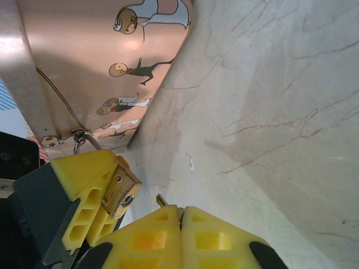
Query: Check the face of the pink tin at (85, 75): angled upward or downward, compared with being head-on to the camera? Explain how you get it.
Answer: Normal (right, down, forward): [0.41, 0.87, -0.26]
Result: Down
